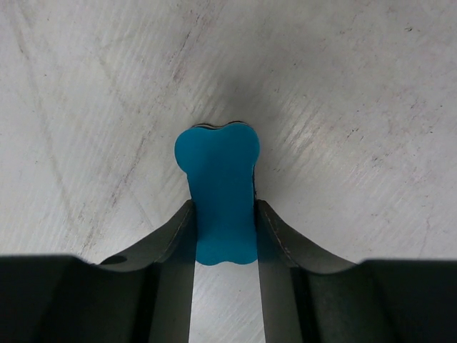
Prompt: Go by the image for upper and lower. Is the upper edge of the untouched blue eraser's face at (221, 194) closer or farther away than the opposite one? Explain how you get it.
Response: Normal (right, down, forward): (-0.02, 0.22, -0.97)
Result: closer

